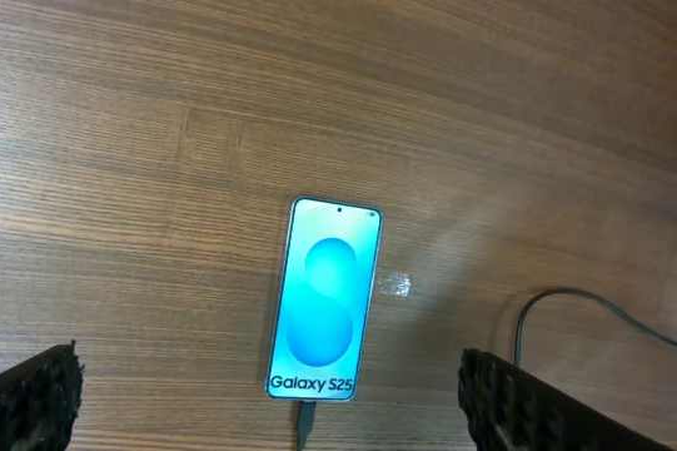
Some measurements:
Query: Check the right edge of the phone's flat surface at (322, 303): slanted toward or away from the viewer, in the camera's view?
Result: away
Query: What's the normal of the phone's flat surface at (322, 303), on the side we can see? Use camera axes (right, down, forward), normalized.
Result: (0.36, 0.04, -0.93)
